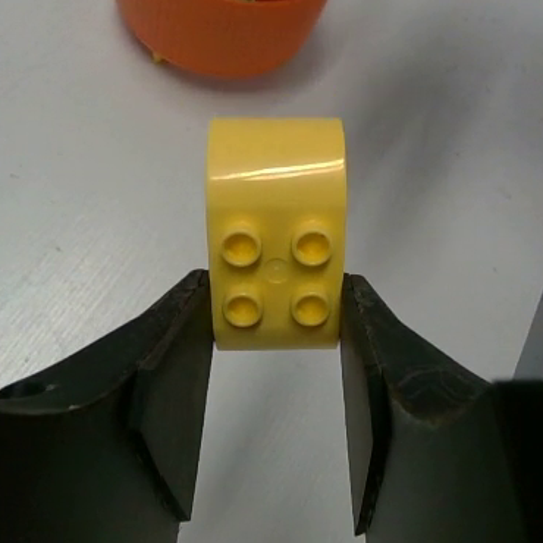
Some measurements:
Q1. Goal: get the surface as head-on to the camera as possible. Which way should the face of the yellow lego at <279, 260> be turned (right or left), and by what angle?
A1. turn it left by 1 degree

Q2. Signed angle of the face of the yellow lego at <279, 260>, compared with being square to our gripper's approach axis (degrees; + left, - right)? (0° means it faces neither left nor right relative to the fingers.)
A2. -4

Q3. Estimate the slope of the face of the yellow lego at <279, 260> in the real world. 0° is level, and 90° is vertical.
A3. 44 degrees

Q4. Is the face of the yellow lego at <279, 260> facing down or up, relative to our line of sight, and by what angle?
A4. down by 23 degrees

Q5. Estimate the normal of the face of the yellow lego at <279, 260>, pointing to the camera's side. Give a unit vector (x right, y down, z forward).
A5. x=0.01, y=0.41, z=-0.91

